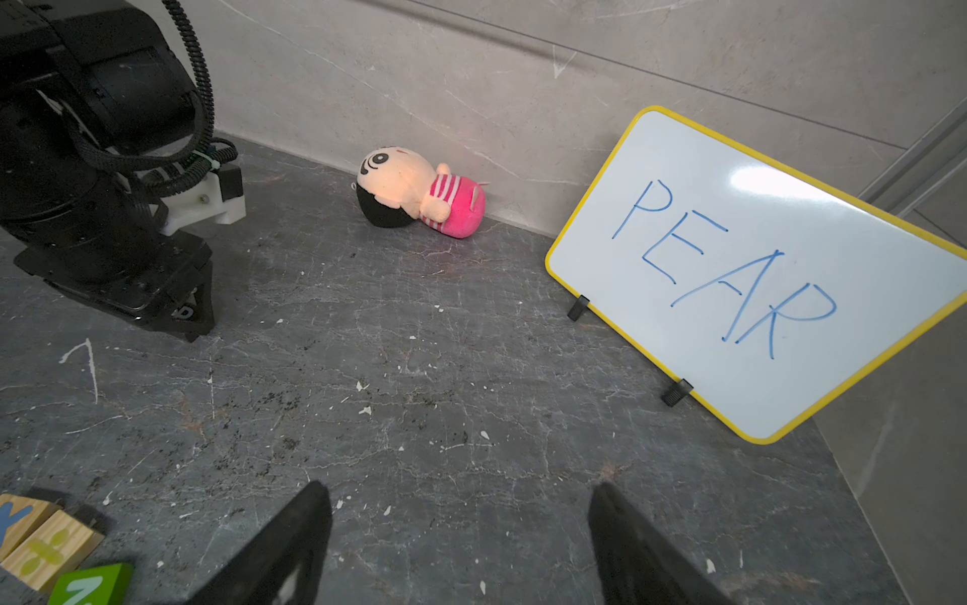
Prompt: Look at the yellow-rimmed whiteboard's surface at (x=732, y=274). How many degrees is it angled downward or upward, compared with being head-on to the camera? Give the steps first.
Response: Normal (right, down, forward): x=-0.56, y=0.05, z=-0.83
Result: 0 degrees

